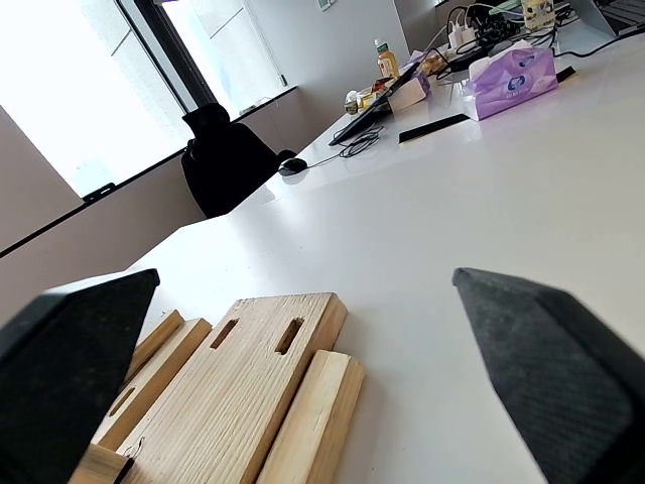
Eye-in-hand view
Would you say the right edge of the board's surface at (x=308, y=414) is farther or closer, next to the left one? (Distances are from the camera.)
Closer.
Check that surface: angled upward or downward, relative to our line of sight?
Upward.
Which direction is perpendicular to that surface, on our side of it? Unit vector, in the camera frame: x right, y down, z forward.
(-0.42, -0.80, -0.43)
